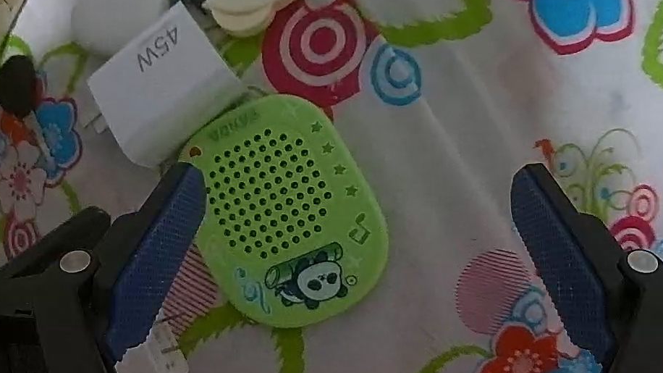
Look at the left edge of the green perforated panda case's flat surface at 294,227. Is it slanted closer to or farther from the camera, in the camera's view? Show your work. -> Normal (right, down, forward): (-0.12, -0.07, -0.99)
Result: Farther from the camera
